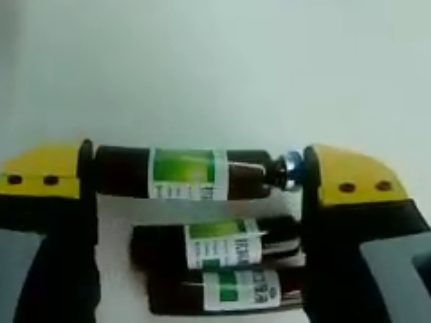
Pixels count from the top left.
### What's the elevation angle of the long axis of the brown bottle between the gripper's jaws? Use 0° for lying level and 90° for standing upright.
5 degrees

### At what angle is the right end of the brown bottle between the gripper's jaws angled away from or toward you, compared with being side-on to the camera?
8 degrees away from me

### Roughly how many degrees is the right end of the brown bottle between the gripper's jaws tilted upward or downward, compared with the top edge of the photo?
1 degree upward

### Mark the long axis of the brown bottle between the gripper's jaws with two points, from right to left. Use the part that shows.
(302, 169) and (92, 171)

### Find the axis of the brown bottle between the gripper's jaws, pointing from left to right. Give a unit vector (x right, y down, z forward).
(0.98, -0.02, 0.18)

